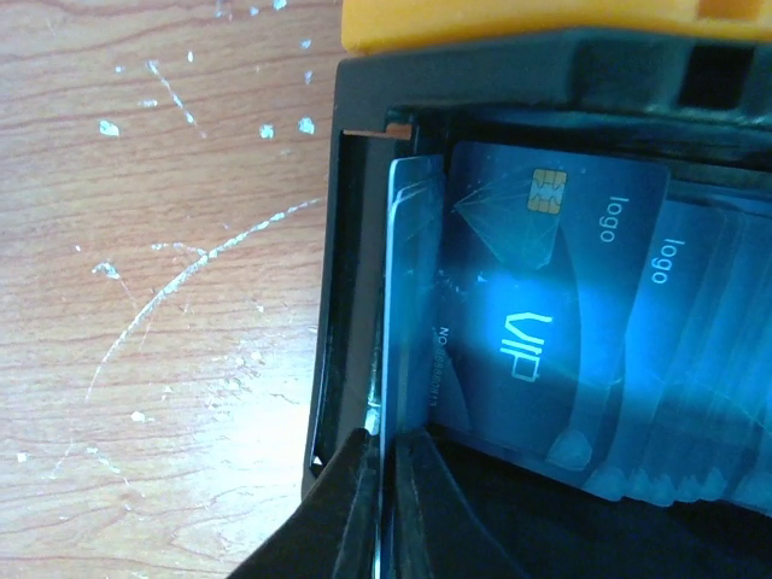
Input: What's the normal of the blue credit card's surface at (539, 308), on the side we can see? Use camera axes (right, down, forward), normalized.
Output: [-0.15, 0.29, -0.95]
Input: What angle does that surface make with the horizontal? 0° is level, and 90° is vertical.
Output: 2°
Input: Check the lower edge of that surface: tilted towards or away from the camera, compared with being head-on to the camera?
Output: away
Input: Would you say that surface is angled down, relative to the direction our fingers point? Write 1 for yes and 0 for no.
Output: 0
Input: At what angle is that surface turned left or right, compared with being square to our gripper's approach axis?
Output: 8° left
